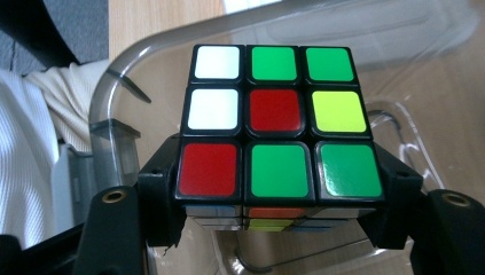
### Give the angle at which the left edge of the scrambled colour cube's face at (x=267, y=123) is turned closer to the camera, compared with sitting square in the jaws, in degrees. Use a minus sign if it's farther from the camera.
-1

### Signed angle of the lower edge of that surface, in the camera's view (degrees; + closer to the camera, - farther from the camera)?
31

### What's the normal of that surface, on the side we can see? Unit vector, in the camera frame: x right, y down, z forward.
[0.00, -0.46, -0.89]

